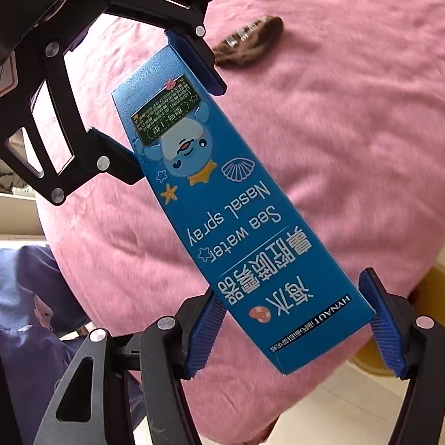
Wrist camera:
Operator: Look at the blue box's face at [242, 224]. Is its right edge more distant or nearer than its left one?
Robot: nearer
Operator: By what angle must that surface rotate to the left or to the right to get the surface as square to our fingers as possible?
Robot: turn it right by 3 deg
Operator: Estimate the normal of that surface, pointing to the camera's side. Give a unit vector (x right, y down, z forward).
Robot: [-0.33, -0.08, -0.94]
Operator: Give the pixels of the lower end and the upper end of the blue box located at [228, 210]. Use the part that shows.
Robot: [333, 350] and [139, 62]
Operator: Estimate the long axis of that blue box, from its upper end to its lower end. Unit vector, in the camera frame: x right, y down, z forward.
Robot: [0.54, 0.80, -0.25]
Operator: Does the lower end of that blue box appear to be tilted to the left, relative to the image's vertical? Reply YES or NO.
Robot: NO
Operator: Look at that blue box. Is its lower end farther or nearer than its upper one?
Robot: nearer
